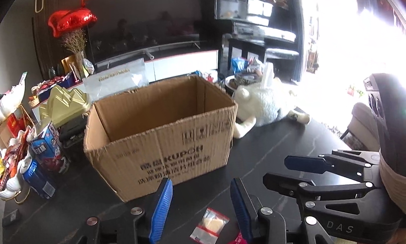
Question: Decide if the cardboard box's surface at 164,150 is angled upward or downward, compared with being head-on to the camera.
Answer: Downward

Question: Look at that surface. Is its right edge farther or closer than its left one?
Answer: Farther

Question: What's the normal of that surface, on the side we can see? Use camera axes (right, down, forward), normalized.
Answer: (0.43, 0.57, -0.70)

